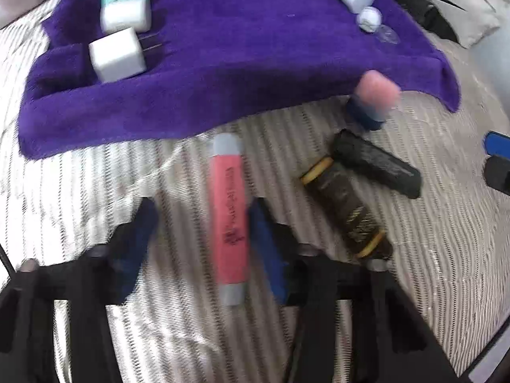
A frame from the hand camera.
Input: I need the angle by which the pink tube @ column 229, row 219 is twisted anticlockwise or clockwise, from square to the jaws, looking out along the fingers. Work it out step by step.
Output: Ends: upper column 225, row 132; lower column 231, row 306
Axis, lower to upper (right, down, forward): (-0.07, -0.99, 0.12)
Fingers: (-0.21, -0.46, 0.87)
Result: Anticlockwise by 2 degrees
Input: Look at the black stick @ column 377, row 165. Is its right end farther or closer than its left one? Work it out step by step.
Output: Ends: right column 422, row 192; left column 330, row 140
Axis, left to right (right, down, forward): (0.90, 0.43, 0.08)
Result: Farther
